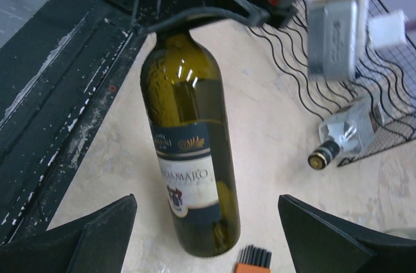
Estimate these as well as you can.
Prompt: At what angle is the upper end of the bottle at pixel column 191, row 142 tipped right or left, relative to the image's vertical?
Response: 11 degrees left

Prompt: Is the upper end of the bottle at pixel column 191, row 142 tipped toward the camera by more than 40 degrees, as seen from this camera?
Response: No

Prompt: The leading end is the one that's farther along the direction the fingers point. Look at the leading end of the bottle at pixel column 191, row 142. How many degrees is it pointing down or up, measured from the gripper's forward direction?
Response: 61 degrees up

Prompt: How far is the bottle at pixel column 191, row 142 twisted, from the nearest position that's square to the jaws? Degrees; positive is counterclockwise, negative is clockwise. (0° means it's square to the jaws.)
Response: 11

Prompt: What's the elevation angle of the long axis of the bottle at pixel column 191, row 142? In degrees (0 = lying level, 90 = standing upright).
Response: 28 degrees

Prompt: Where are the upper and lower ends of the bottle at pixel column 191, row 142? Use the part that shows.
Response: column 169, row 28 and column 212, row 256

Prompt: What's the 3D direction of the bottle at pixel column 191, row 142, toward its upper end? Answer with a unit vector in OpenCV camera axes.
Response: (-0.17, -0.96, -0.21)

